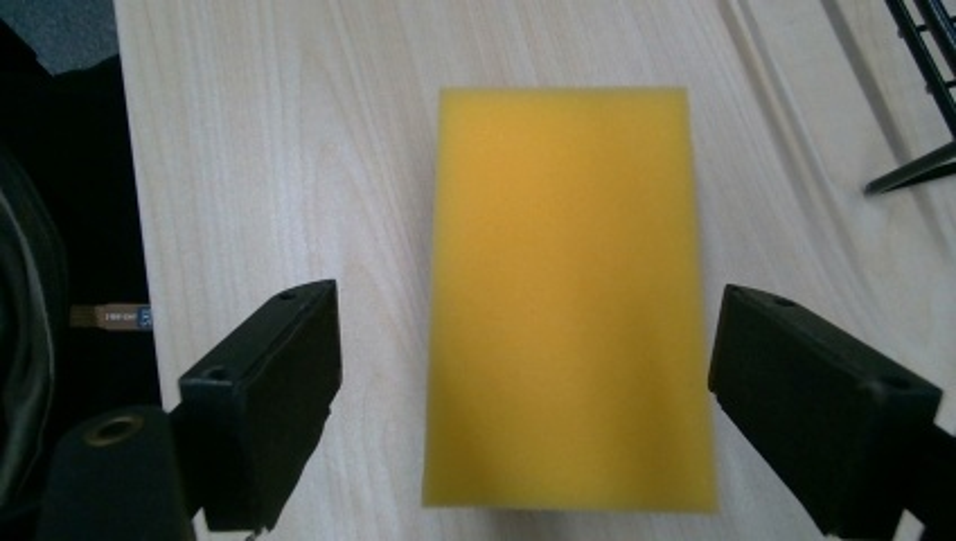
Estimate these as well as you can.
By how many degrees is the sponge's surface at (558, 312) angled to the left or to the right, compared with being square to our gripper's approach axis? left by 3°
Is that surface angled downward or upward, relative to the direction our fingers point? up
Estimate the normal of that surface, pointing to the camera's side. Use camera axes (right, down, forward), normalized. [-0.04, -0.20, -0.98]
